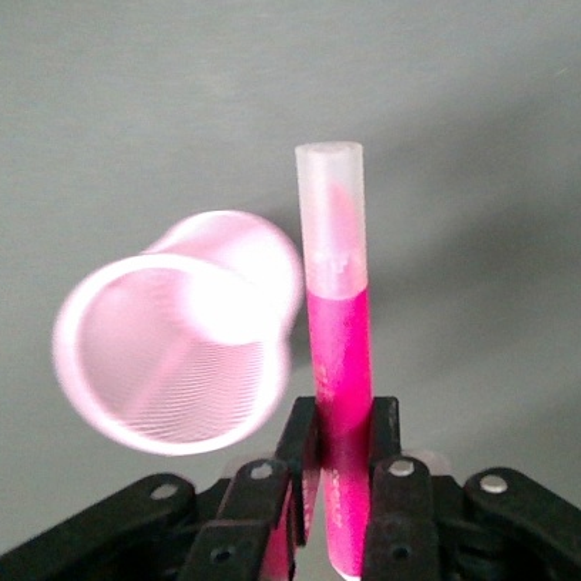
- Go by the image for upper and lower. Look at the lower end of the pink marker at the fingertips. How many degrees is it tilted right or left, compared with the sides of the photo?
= 2° right
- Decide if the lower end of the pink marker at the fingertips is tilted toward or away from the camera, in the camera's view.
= Away from the camera
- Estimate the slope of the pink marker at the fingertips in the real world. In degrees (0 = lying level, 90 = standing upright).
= 2°
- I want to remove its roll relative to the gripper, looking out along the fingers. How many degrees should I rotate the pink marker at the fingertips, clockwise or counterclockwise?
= 0°
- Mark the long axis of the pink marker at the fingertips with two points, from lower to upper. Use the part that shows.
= (349, 578) and (331, 142)
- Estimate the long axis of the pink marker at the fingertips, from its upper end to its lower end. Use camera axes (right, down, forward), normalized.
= x=0.07, y=0.92, z=0.39
